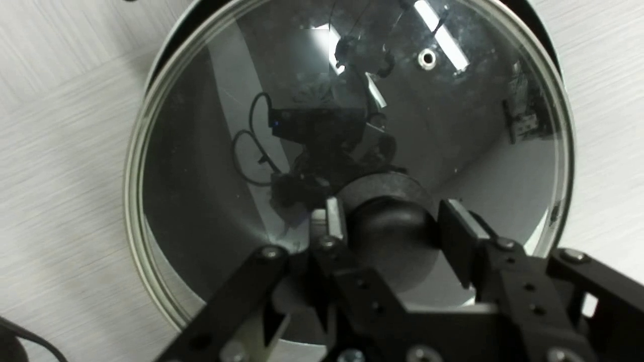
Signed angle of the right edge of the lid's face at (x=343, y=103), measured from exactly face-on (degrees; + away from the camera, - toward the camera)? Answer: 6
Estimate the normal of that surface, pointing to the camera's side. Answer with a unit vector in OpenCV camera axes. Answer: [0.05, 0.22, -0.97]
